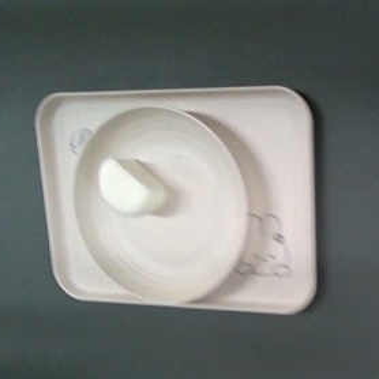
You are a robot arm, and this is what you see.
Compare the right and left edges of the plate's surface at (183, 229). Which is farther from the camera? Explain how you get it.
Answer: Normal (right, down, forward): x=-0.49, y=0.09, z=-0.87
Result: Left.
